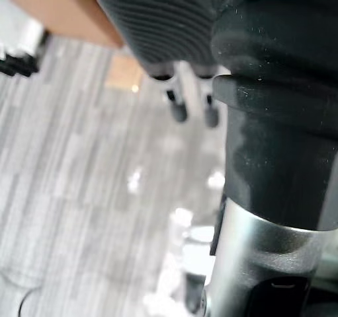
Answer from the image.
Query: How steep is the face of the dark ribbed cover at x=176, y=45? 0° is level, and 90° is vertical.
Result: 88 degrees
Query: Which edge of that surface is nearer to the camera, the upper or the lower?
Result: The upper edge
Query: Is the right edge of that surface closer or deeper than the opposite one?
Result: Closer
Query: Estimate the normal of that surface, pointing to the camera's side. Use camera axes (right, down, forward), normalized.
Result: (-0.09, 0.99, -0.12)
